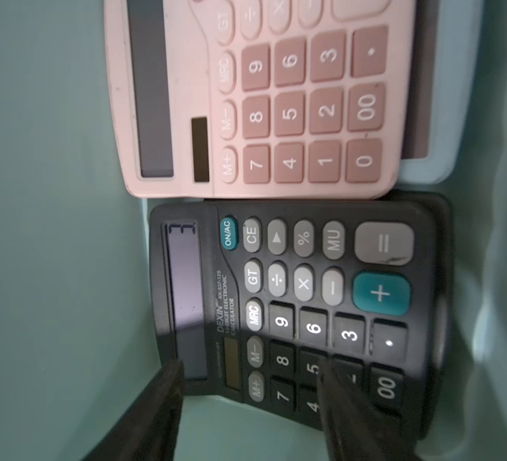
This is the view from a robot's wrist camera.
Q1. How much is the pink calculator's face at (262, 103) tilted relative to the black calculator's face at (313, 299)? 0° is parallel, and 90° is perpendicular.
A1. 3 degrees

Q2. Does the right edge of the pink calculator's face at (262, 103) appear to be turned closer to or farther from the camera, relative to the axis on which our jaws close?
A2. Closer to the camera

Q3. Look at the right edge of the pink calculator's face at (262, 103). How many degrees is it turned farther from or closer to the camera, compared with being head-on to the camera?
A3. 18 degrees closer to the camera

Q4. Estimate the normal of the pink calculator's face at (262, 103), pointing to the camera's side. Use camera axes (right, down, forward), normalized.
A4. [-0.33, 0.21, -0.92]

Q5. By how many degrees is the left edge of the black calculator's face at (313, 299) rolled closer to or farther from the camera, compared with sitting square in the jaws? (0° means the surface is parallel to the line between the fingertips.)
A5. 22 degrees farther from the camera

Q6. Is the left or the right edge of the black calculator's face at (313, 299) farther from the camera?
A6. The left edge

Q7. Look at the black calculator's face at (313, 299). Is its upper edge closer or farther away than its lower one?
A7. Closer

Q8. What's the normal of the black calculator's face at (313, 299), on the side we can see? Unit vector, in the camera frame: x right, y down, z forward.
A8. [-0.39, 0.19, -0.90]

